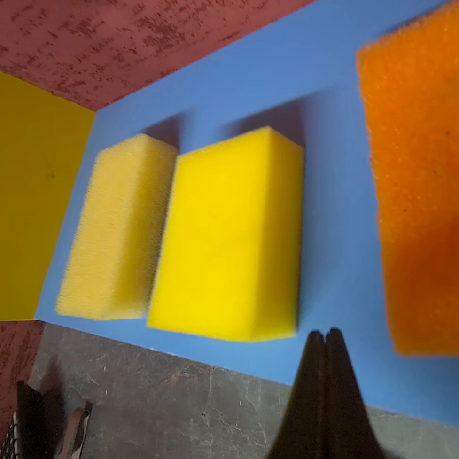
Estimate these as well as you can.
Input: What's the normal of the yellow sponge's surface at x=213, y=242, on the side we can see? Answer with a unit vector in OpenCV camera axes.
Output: x=-0.71, y=-0.20, z=-0.67
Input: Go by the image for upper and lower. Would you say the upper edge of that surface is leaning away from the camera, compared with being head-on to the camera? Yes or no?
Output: Yes.
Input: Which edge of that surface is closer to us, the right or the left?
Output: Right.
